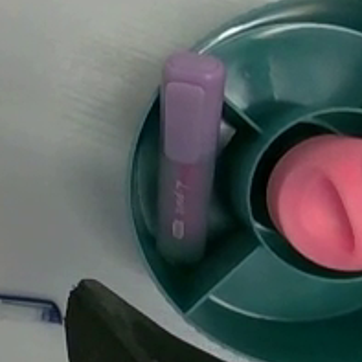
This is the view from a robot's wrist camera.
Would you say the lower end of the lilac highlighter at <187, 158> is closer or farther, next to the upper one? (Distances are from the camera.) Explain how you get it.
Ends: lower <179, 262>; upper <196, 52>
Axis, upper to lower (right, down, forward): x=-0.05, y=0.73, z=0.68
Result: farther
